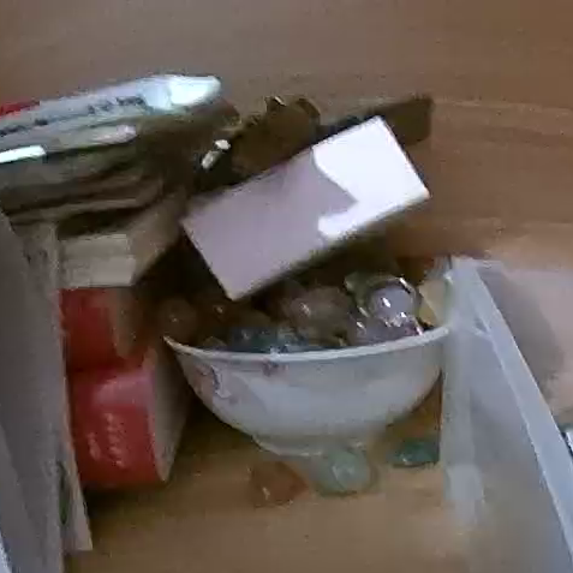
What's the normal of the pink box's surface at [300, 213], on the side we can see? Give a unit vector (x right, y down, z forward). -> [0.01, -0.01, -1.00]
